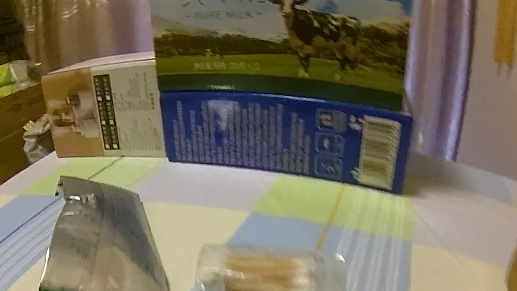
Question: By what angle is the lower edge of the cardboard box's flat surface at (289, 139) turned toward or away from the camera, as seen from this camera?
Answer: Away by 14 degrees

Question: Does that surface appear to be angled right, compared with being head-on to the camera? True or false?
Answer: False

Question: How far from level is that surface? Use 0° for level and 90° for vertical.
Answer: 88 degrees

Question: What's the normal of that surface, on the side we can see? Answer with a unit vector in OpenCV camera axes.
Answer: (-0.30, 0.25, -0.92)

